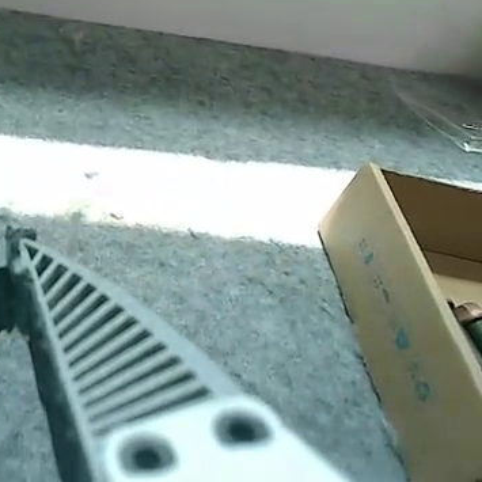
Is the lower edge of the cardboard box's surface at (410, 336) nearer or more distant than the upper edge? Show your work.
Normal (right, down, forward): x=-0.90, y=-0.18, z=-0.41
Result: nearer
